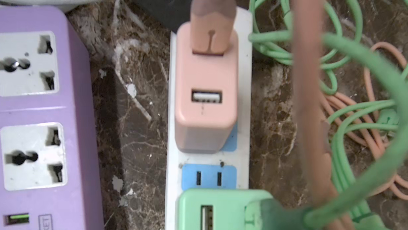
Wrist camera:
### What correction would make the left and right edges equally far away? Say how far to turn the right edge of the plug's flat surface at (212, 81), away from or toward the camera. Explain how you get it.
Normal (right, down, forward): x=0.04, y=-0.32, z=-0.95
Result: turn it 5 deg toward the camera

